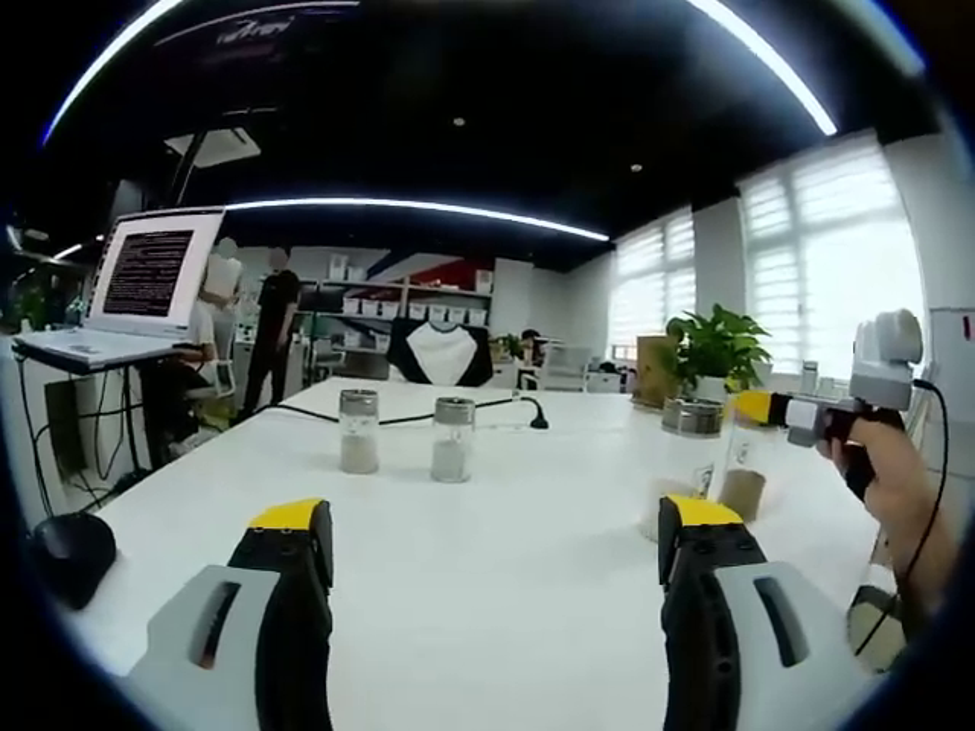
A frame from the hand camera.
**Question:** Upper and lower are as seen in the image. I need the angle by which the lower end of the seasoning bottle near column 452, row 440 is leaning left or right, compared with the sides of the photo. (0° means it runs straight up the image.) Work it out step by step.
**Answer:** Ends: lower column 450, row 482; upper column 455, row 398
Result: left by 4°

